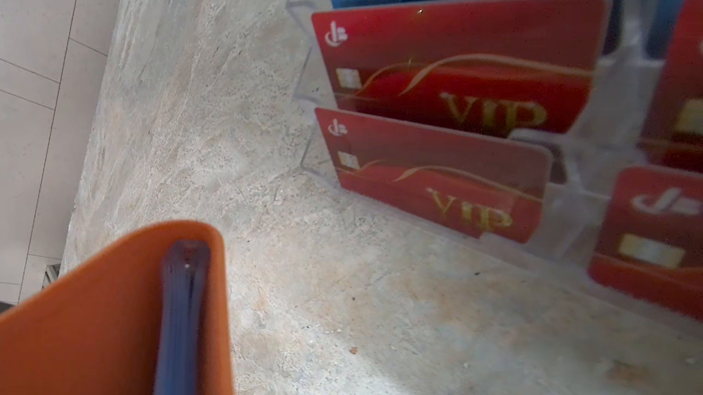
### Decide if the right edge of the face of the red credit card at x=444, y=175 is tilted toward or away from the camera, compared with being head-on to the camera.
Toward

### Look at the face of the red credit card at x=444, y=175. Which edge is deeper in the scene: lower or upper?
Lower

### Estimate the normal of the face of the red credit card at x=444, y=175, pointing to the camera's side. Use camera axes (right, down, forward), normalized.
[-0.62, 0.66, -0.42]

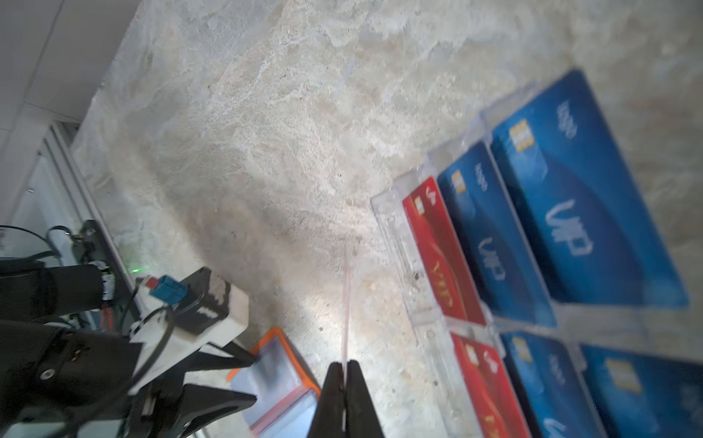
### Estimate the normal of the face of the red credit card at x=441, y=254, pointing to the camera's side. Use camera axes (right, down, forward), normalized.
[-0.93, 0.28, -0.22]

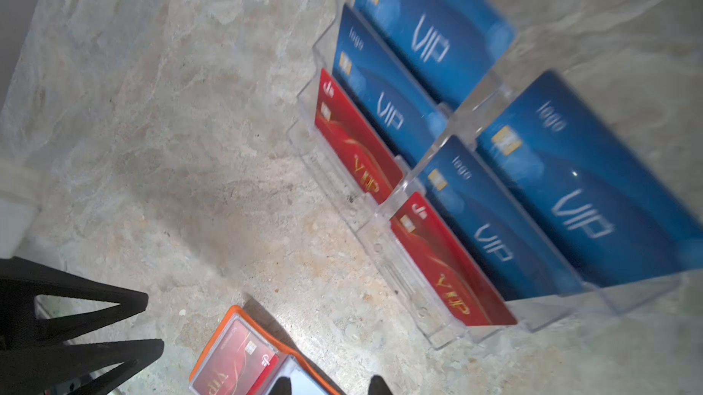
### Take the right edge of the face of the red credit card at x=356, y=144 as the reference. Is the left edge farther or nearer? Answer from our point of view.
Farther

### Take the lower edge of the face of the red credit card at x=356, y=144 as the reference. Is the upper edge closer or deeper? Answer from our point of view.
Closer

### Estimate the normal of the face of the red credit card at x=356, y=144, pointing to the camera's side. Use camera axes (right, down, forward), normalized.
[-0.77, 0.45, -0.45]

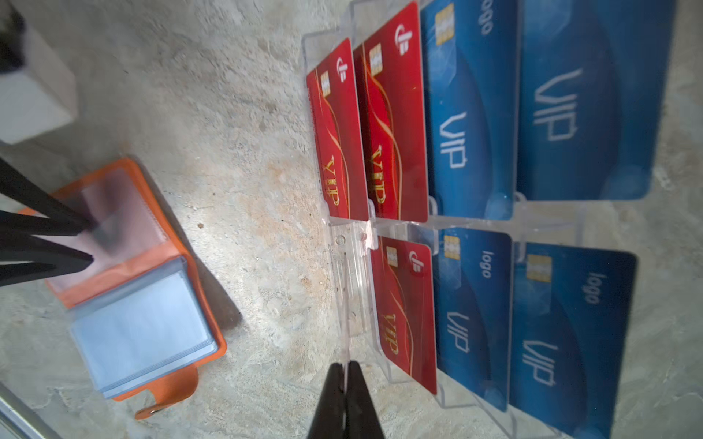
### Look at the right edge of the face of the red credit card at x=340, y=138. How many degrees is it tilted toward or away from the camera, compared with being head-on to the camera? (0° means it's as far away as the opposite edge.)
59 degrees toward

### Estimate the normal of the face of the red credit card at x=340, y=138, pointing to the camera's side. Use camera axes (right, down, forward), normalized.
[-0.84, 0.20, -0.51]

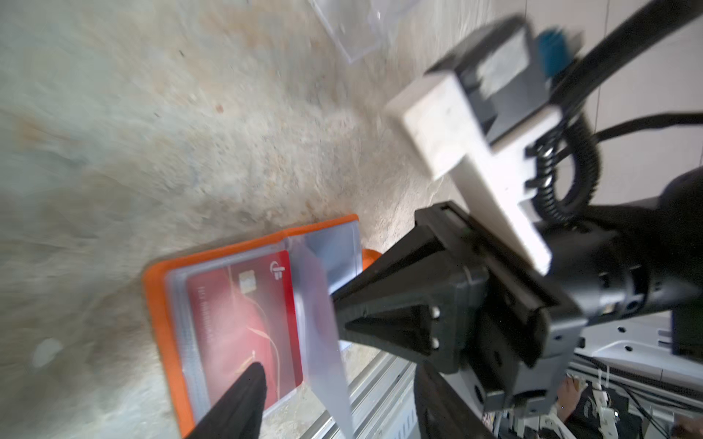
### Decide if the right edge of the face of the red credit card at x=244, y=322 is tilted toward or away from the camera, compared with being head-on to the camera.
Away

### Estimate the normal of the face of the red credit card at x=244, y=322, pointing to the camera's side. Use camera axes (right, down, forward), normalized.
[0.69, 0.07, -0.72]

